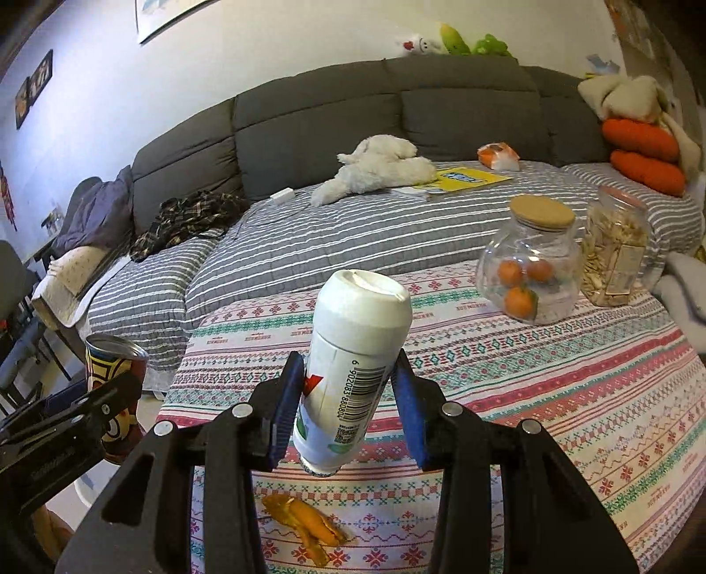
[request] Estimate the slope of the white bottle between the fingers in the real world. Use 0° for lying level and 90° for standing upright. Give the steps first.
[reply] Ends: lower (314, 474); upper (373, 272)
Axis, upper to lower (right, down, forward): x=-0.23, y=0.92, z=0.32
Up: x=-0.20, y=-0.79, z=-0.58
Result: 60°
